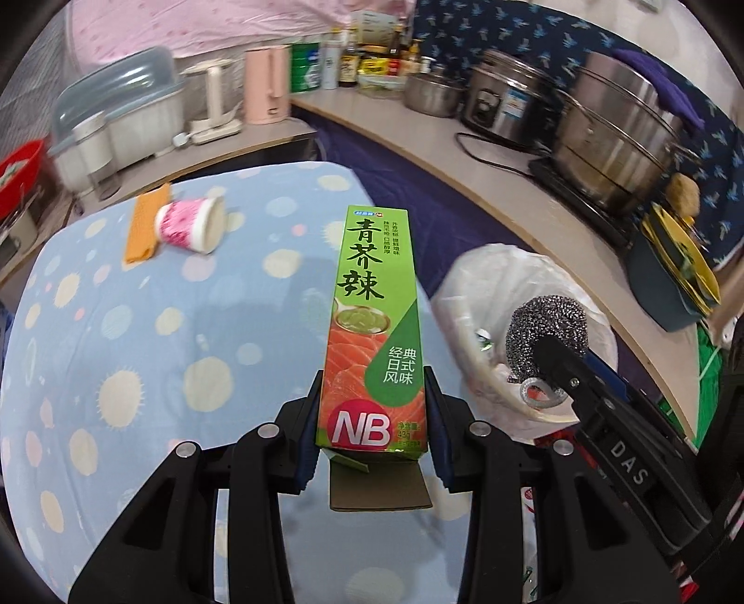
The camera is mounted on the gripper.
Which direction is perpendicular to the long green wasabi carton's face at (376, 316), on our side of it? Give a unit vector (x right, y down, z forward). x=0.11, y=-0.64, z=-0.76
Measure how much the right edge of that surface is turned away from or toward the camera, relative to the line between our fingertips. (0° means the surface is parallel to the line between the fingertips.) 6 degrees away
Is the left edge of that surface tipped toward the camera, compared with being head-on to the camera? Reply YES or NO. YES
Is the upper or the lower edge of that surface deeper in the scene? upper
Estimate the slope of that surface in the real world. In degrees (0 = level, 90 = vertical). 5 degrees
